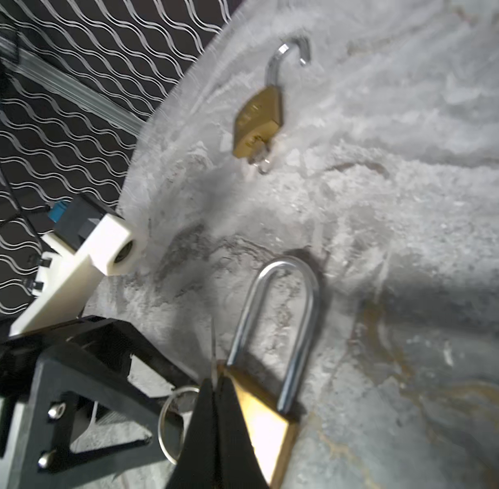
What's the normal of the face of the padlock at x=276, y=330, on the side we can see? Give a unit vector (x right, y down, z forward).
(-0.73, -0.30, -0.61)
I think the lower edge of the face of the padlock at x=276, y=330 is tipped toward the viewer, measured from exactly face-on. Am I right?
Yes
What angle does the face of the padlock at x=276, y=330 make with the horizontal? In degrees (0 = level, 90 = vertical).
0°
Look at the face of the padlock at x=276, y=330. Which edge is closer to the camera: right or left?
Right
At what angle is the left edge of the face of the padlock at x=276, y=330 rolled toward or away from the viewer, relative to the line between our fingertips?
53° away
